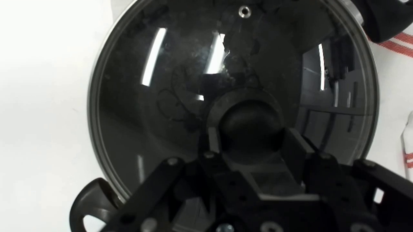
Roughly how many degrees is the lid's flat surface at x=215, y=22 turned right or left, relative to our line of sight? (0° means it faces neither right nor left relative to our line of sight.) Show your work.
Normal (right, down, forward): x=0.04, y=0.21, z=-0.98
Result: Right by 4°
